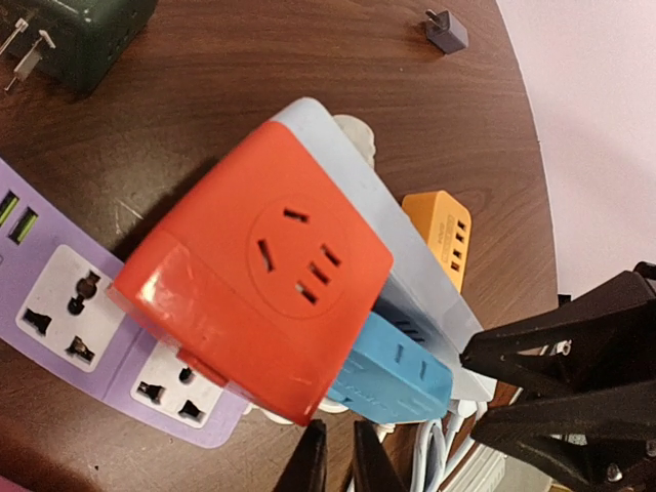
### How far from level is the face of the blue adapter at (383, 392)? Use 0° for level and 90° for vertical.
72°

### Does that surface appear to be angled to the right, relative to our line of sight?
No

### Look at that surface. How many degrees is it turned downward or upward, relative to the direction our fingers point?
Downward by 22°

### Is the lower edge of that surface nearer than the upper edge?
No

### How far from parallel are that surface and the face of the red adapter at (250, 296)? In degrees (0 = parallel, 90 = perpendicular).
77°

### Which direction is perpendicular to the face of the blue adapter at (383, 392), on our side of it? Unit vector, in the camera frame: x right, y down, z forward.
(-0.32, 0.67, -0.67)

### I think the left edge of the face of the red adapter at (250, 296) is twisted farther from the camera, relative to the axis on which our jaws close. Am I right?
No

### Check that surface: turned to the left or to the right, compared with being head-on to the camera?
To the right

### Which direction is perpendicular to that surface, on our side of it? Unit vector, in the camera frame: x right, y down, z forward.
(0.61, -0.16, -0.77)

